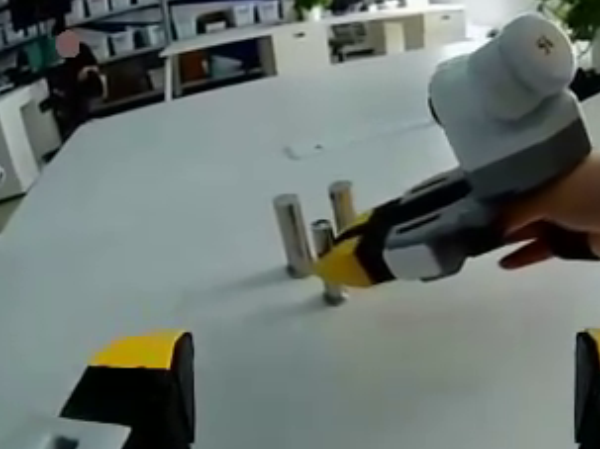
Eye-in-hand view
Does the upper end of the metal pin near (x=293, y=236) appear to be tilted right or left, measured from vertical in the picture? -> left
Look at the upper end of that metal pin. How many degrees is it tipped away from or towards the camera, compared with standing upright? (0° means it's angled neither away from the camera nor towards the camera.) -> away by 2°
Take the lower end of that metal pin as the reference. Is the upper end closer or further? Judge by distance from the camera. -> closer
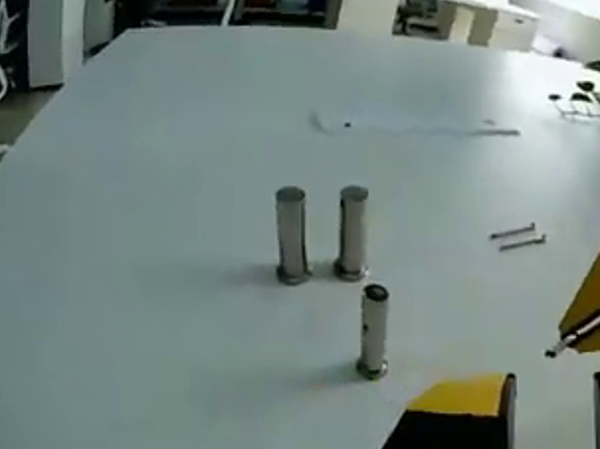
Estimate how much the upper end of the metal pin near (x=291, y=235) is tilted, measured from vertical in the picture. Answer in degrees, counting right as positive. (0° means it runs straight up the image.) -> -3
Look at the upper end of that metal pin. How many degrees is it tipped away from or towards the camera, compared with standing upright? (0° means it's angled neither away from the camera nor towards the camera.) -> away by 1°
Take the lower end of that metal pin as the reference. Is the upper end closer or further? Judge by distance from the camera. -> closer
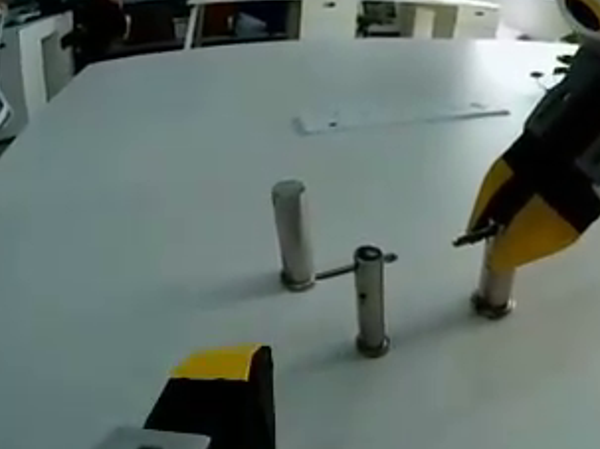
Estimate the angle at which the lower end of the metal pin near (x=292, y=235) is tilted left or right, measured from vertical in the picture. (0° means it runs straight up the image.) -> right by 8°
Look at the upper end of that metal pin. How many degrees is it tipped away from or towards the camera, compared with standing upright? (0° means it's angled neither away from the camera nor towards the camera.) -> away by 1°
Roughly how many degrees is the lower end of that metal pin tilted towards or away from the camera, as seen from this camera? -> away by 35°
